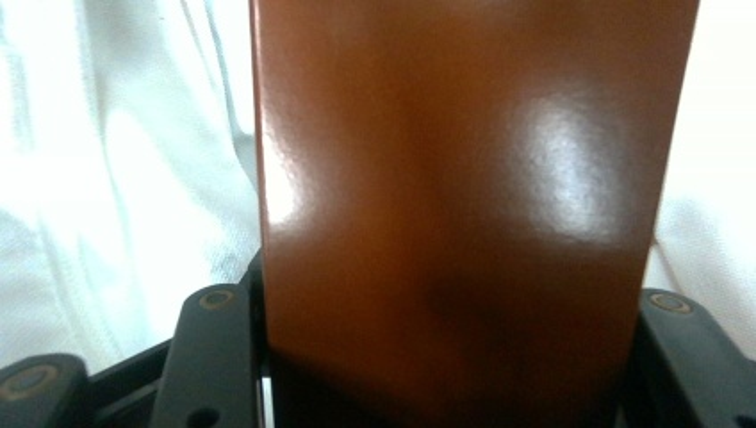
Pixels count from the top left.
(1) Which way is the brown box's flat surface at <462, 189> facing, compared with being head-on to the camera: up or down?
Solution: down
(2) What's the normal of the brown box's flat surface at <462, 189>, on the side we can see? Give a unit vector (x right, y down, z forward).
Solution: (-0.06, 0.23, -0.97)
